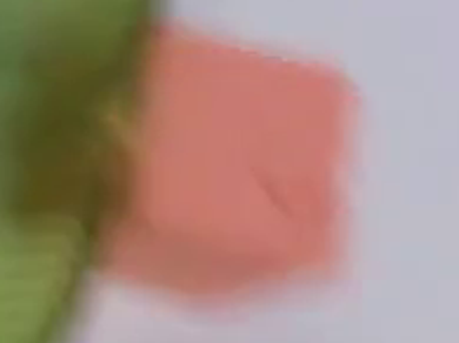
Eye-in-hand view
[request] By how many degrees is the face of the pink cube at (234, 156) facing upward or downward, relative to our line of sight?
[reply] 14° up
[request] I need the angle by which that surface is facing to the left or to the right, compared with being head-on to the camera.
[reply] 37° right
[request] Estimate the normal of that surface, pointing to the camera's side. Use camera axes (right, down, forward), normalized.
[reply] [0.59, -0.19, -0.79]
